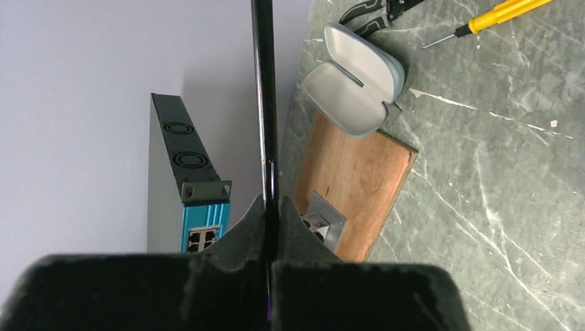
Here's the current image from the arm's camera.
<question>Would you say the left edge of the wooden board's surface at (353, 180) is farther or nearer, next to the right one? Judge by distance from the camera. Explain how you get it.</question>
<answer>Normal (right, down, forward): x=-0.79, y=0.08, z=-0.60
Result: farther</answer>
